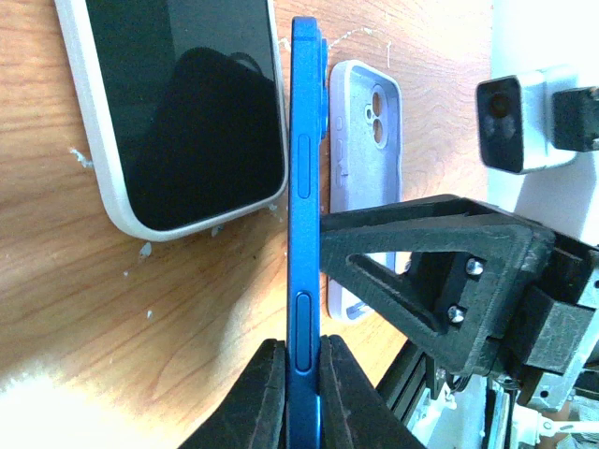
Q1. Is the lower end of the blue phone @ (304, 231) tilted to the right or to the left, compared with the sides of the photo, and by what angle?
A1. left by 1°

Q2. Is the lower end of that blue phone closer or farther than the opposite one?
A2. closer

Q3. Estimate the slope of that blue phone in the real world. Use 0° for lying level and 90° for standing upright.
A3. 12°

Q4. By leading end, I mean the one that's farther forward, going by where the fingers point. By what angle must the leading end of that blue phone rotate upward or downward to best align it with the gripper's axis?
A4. turn it down by 50°

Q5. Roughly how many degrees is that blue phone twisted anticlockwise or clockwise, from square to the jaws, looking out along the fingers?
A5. clockwise by 2°

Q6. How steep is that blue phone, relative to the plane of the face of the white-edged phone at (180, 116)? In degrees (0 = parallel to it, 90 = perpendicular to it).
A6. 13°

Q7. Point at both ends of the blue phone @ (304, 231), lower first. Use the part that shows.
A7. (299, 448) and (309, 17)

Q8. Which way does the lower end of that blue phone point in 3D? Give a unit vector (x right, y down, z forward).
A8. [-0.02, 0.96, -0.27]

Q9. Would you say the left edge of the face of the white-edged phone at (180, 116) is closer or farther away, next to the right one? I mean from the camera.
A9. closer

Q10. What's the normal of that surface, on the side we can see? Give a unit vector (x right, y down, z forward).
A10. [0.80, 0.08, -0.59]

